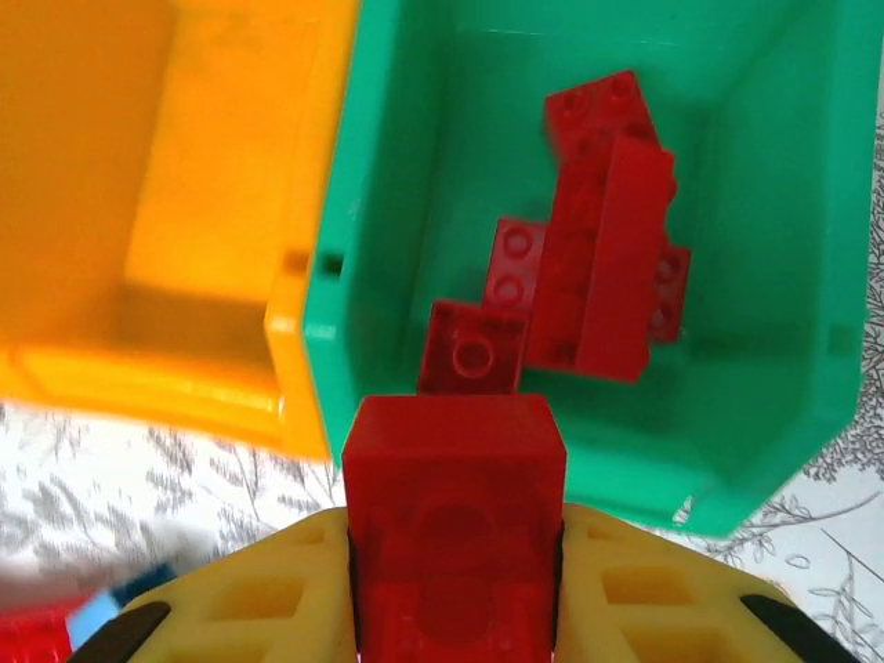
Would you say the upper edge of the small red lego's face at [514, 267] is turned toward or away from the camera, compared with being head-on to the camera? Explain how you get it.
Normal (right, down, forward): (-0.26, -0.10, -0.96)
Result: away
